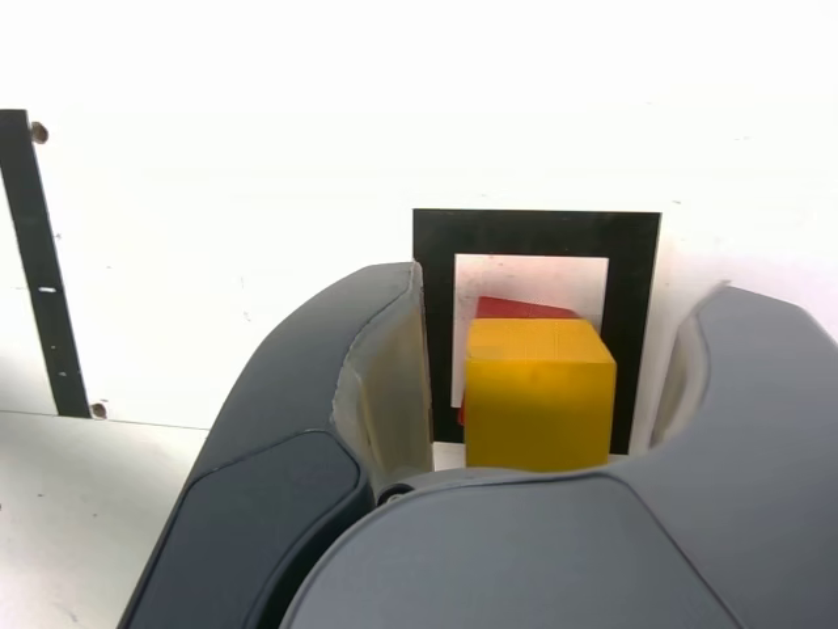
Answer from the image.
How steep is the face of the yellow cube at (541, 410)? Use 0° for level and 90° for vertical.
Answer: 3 degrees.
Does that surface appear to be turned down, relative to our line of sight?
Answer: Yes.
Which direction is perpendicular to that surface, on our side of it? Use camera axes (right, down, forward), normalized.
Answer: (-0.12, 0.22, -0.97)
